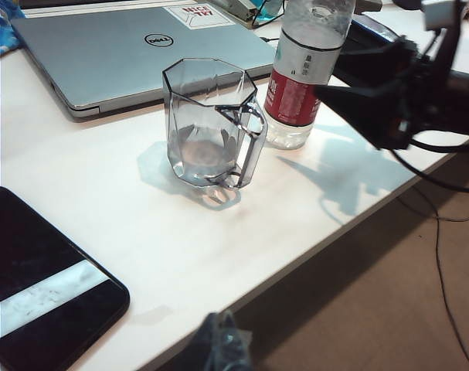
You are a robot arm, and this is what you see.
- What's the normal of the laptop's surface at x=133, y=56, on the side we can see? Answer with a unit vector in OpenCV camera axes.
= x=0.14, y=-0.69, z=-0.71
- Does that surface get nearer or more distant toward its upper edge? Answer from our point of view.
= More distant.
